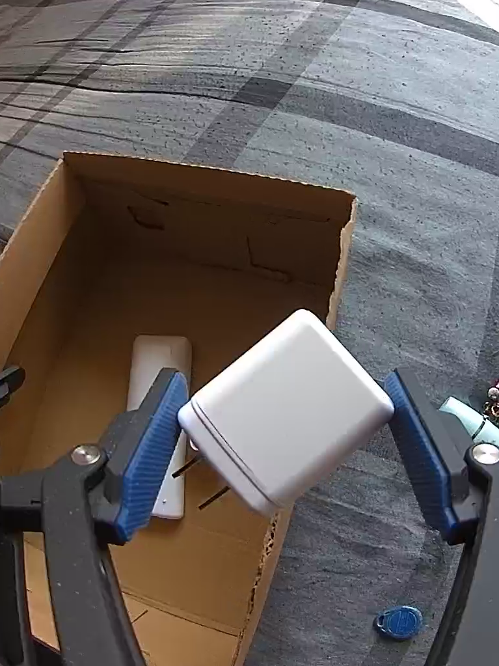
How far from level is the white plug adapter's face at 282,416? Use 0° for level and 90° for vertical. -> 7°
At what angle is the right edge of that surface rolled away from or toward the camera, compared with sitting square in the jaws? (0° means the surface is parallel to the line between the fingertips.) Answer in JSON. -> {"direction": "toward", "degrees": 4}
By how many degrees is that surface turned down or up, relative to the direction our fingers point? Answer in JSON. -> {"direction": "up", "degrees": 36}
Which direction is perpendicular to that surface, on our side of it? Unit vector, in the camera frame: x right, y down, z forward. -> x=-0.16, y=-0.21, z=-0.96
